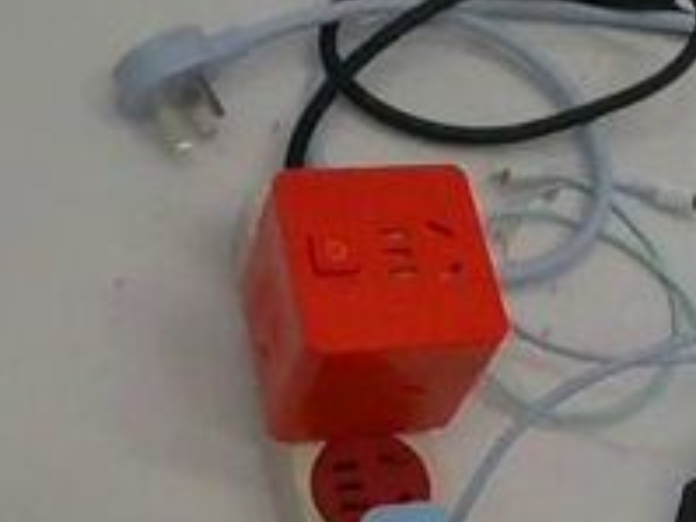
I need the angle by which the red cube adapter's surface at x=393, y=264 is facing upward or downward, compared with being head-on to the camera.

up by 32 degrees

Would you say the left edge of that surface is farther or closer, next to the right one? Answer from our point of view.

closer

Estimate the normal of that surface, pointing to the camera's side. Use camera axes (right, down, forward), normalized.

(0.17, -0.52, -0.83)

